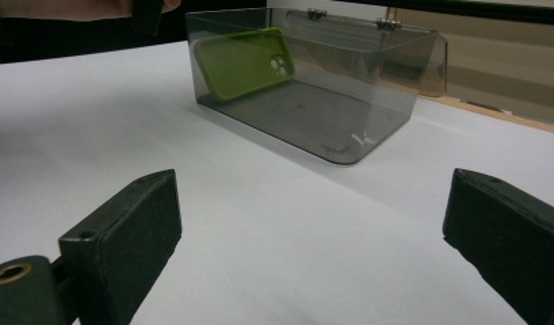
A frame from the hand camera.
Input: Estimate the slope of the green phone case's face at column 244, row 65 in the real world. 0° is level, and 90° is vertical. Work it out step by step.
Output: Normal (right, down, forward): x=-0.66, y=0.42, z=-0.62
Up: x=0.03, y=-0.84, z=-0.55
Result: 88 degrees
